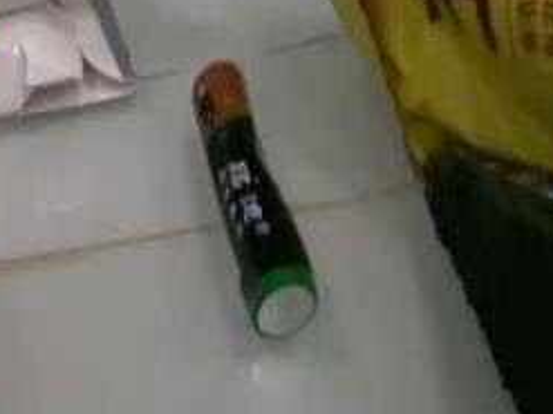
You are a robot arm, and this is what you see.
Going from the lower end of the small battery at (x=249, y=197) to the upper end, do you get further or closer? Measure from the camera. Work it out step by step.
Ends: upper (x=206, y=66); lower (x=294, y=333)
Axis, lower to upper (right, down, forward): x=-0.31, y=-0.67, z=0.68
Result: Further.

